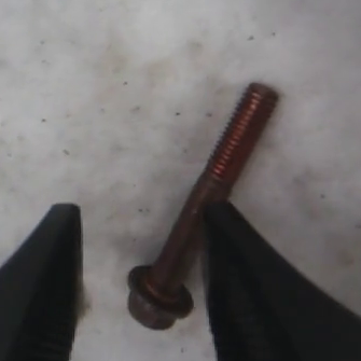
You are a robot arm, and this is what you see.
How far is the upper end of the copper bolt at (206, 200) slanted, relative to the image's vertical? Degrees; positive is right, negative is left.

28

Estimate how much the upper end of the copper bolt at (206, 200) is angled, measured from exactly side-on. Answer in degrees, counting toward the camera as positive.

20

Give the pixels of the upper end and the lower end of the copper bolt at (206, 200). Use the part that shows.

(266, 85) and (141, 324)

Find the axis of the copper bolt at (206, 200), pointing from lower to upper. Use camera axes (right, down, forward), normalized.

(0.44, -0.84, -0.32)

